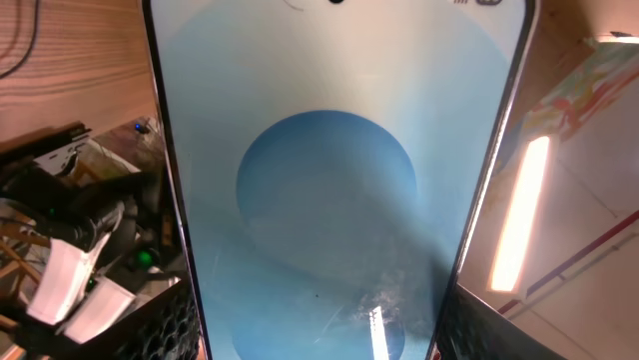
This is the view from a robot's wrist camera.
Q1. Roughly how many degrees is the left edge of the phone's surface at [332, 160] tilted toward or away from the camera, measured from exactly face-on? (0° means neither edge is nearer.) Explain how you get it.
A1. Normal (right, down, forward): x=-0.03, y=0.43, z=-0.90
Result: 0 deg

